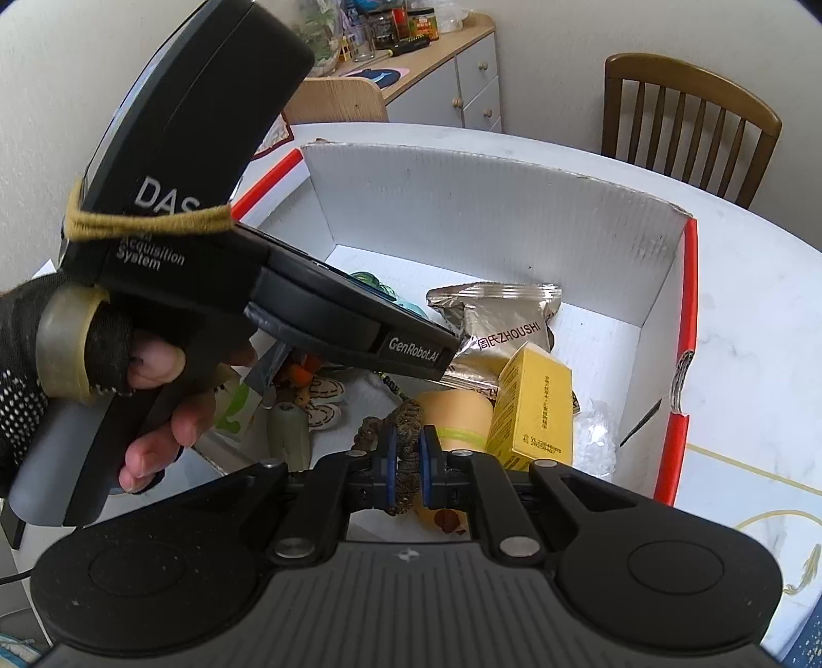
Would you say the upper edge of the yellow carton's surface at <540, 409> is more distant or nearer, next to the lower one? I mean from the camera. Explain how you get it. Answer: Normal (right, down, forward): (0.22, -0.73, -0.64)
Result: More distant
